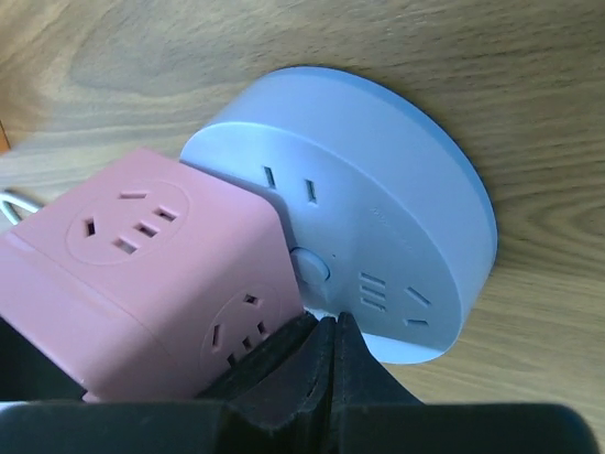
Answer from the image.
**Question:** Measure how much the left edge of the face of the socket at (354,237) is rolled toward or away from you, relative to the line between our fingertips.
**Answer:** 29 degrees away

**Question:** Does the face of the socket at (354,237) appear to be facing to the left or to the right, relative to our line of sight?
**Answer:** left

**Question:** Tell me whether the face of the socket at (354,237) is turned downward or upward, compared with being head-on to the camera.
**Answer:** down

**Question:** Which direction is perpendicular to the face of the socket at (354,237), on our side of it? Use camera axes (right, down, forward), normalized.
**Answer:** (-0.55, 0.60, -0.57)

